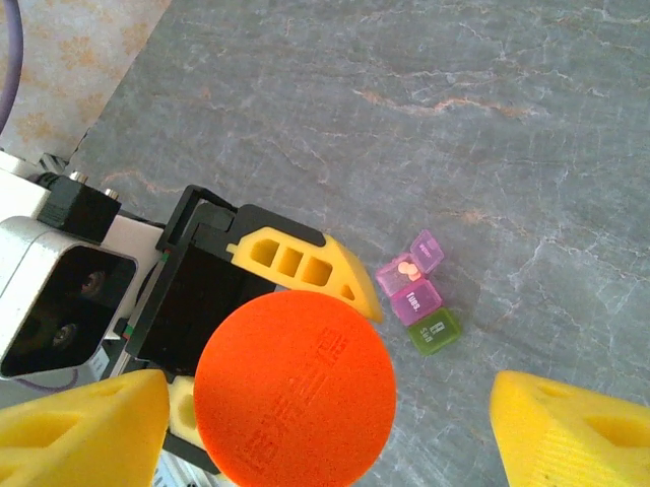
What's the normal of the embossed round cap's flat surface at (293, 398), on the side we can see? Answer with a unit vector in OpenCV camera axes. x=0.00, y=-0.17, z=-0.99
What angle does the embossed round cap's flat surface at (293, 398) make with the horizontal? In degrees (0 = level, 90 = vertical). 27°
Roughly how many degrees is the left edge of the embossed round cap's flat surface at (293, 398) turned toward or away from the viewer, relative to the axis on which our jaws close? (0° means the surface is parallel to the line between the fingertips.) 1° toward the viewer
